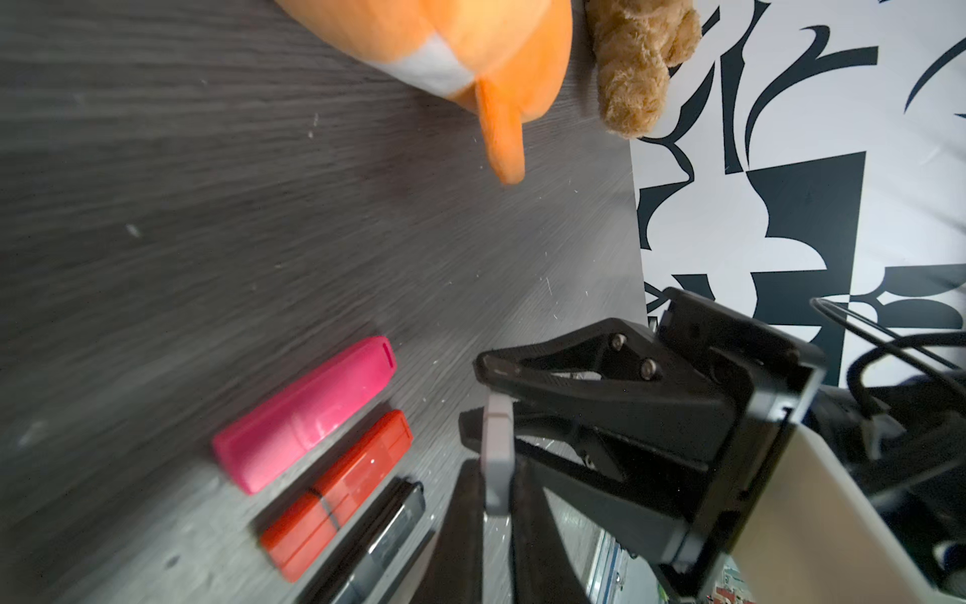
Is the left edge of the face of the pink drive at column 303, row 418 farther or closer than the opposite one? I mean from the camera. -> Closer
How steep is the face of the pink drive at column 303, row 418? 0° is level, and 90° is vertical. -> 1 deg
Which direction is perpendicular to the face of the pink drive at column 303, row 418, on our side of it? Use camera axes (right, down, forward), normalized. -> [0.81, 0.01, -0.58]
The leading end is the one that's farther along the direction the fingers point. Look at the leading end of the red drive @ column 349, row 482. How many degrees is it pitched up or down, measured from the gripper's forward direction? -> 2 deg up
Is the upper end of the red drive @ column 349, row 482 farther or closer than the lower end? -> Farther
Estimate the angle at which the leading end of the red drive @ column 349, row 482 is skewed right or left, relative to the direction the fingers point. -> 30 deg right
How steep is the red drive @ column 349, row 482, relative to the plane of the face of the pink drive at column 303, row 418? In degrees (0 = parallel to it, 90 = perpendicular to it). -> 0 deg
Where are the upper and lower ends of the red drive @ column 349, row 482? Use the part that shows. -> column 408, row 419 and column 273, row 563
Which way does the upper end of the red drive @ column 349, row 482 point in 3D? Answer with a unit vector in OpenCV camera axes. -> [0.52, -0.44, 0.73]
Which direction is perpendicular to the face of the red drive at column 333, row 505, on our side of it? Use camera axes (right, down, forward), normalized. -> [0.82, 0.01, -0.57]
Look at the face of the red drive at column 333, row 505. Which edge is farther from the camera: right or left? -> Right
